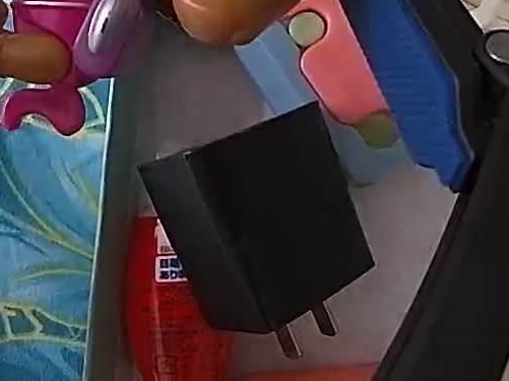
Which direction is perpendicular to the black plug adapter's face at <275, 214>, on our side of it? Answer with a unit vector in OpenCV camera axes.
[0.47, -0.06, -0.88]

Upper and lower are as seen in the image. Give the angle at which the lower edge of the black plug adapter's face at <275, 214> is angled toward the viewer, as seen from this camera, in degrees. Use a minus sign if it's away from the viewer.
2

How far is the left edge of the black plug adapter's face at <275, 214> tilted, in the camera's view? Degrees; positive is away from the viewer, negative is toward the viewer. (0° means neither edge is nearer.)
-30

